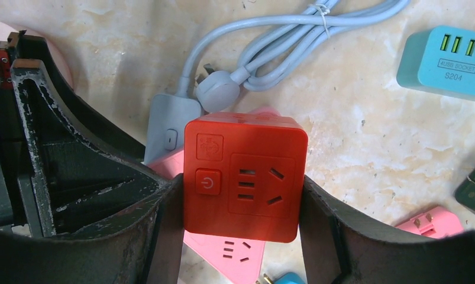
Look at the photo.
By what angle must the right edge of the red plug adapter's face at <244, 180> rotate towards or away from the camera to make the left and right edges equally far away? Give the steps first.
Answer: Normal (right, down, forward): (-0.09, 0.21, -0.97)
Result: turn it 4 degrees away from the camera
